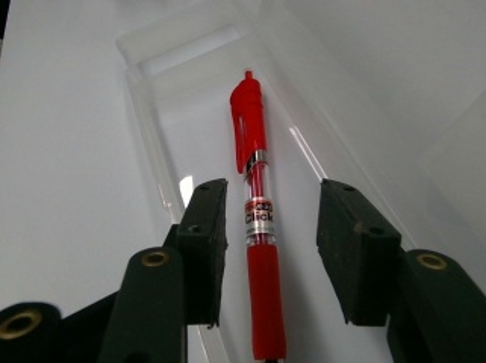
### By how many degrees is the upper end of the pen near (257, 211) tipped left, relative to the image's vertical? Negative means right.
6

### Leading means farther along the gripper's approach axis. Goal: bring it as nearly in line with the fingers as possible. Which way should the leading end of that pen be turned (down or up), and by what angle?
Turn it 43° down.

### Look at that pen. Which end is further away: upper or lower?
Upper.

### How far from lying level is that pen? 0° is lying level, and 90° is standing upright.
0°.

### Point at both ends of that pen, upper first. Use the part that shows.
(242, 72) and (273, 361)

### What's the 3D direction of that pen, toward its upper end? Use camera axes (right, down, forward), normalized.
x=-0.08, y=-0.87, z=0.48

